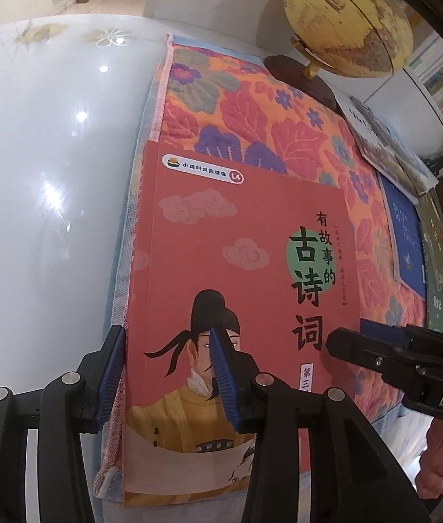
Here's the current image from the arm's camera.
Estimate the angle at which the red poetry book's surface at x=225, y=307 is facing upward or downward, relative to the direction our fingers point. 30 deg up
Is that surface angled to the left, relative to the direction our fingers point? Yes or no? no
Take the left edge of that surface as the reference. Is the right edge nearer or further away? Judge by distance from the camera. further away
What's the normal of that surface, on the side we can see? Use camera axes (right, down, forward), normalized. x=0.39, y=-0.28, z=-0.88
